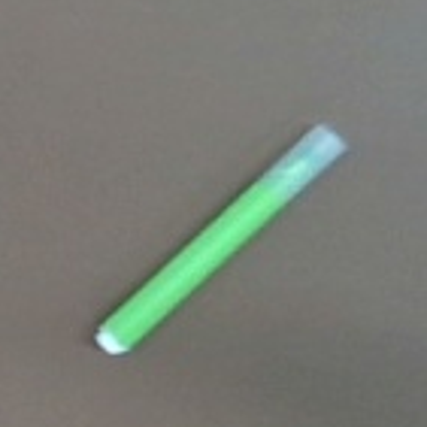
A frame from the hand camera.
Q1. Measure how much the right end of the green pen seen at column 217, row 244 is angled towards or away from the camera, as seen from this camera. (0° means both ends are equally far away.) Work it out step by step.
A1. Ends: right column 335, row 132; left column 104, row 350
Axis, left to right (right, down, forward): [0.71, -0.70, 0.01]
Result: Towards by 1°

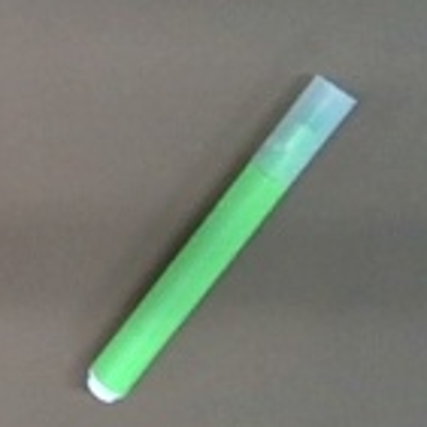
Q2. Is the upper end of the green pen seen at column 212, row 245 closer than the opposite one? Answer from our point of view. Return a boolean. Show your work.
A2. Ends: upper column 336, row 84; lower column 94, row 397
Axis, lower to upper (right, down, forward): [0.58, -0.79, -0.18]
Result: True

